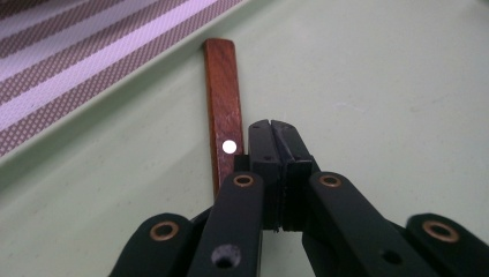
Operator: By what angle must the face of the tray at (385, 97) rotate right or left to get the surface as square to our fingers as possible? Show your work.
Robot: Normal (right, down, forward): x=0.19, y=-0.42, z=-0.89
Fingers: x=0.00, y=-0.30, z=0.95
Result: turn it 15 deg left
